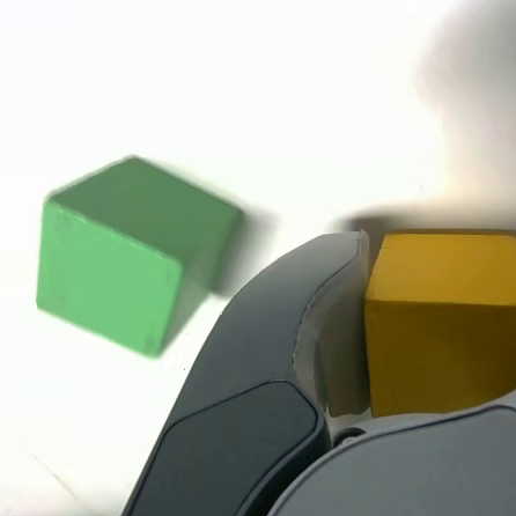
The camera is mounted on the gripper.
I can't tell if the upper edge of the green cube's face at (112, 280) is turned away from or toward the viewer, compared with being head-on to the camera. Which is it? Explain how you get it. Normal (right, down, forward): (-0.30, 0.45, -0.84)
Result: Toward
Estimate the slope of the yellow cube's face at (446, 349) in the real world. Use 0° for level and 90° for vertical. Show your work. Normal (right, down, forward): (-0.34, 0.40, -0.85)
Up: (-0.34, 0.47, -0.81)
Result: 5 deg
